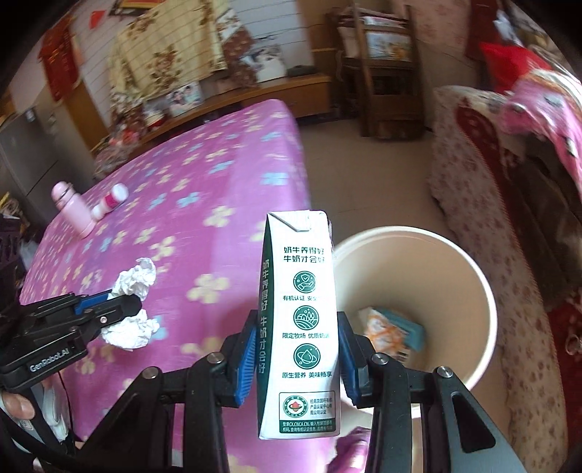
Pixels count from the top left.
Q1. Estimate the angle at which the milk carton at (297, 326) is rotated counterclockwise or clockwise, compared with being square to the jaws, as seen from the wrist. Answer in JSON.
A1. {"direction": "CCW", "degrees": 2}

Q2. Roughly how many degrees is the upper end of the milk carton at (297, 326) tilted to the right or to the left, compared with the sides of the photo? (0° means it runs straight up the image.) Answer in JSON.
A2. {"direction": "left", "degrees": 2}

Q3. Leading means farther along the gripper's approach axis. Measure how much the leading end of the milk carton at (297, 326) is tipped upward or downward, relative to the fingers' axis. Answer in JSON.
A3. {"direction": "up", "degrees": 49}

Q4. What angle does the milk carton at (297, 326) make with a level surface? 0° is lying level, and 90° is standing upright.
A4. 10 degrees

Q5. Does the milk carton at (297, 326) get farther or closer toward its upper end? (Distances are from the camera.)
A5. Farther

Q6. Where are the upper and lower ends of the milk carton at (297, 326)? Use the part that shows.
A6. (294, 210) and (300, 440)

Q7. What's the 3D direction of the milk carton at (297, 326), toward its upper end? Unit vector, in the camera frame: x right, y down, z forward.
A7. [-0.02, -0.86, 0.52]

